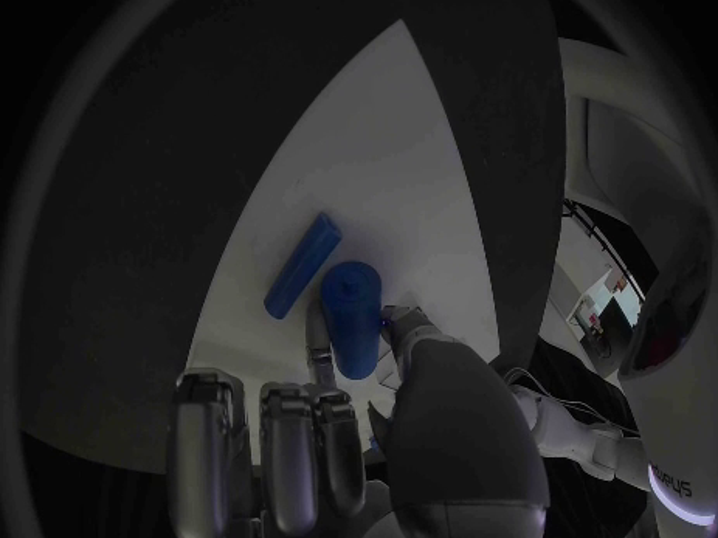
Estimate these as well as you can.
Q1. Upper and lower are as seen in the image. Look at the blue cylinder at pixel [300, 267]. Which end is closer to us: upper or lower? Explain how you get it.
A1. Ends: upper [333, 223]; lower [270, 314]
Axis, lower to upper (right, down, forward): x=0.71, y=-0.66, z=-0.22
Result: upper

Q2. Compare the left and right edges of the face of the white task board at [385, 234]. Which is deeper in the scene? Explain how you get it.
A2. Normal (right, down, forward): x=0.30, y=0.58, z=-0.76
Result: right

